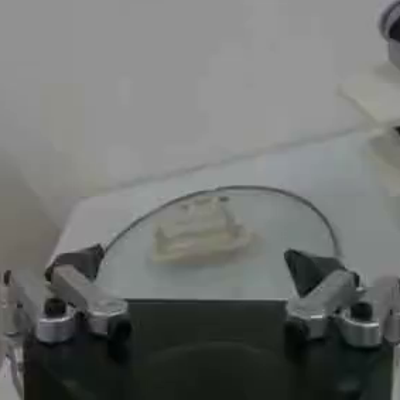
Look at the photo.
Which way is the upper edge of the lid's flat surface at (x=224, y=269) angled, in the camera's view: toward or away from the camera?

Away

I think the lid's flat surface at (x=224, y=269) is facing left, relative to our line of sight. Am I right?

Yep

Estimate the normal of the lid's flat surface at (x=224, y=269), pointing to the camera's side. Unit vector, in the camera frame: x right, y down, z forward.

[-0.27, -0.80, -0.53]

